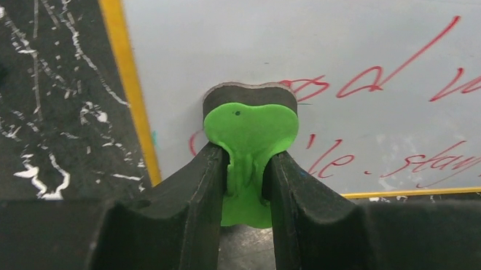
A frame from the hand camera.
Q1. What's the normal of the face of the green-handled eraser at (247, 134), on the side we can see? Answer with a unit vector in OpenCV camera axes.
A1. [-0.06, 0.57, -0.82]

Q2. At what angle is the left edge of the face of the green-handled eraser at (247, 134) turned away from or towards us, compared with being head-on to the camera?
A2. Away from us by 3°.

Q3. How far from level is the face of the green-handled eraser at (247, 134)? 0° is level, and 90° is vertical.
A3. 42°.

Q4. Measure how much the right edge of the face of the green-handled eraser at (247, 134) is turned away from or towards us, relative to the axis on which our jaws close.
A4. Towards us by 2°.

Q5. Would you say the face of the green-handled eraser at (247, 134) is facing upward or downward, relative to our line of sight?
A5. Downward.

